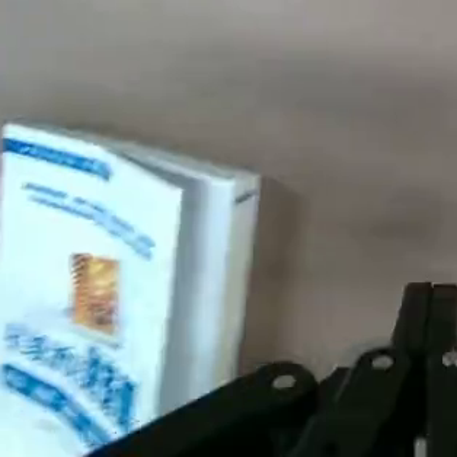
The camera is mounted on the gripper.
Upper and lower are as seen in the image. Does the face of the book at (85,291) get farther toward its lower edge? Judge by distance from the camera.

yes

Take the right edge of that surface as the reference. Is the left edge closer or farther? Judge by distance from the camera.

farther

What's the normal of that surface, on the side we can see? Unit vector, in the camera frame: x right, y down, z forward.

(-0.62, 0.20, -0.76)

